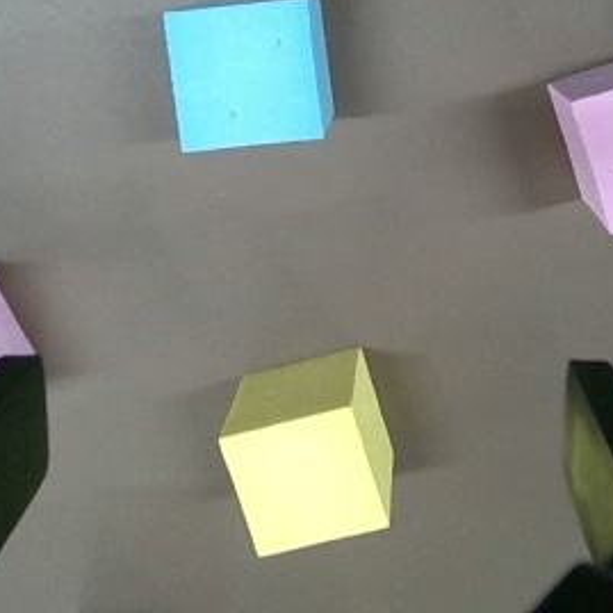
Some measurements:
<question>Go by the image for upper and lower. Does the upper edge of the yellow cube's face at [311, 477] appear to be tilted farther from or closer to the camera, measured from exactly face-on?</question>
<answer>Closer</answer>
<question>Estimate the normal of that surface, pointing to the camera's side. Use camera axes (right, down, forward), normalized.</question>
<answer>[-0.10, 0.38, -0.92]</answer>
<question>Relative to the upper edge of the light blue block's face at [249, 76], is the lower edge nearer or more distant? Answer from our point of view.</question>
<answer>More distant</answer>
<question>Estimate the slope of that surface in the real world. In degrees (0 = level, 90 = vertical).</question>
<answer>1°</answer>
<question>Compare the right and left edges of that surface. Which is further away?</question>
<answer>Left</answer>
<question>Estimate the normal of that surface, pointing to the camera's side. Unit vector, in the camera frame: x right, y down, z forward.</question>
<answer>[-0.08, 0.40, -0.91]</answer>
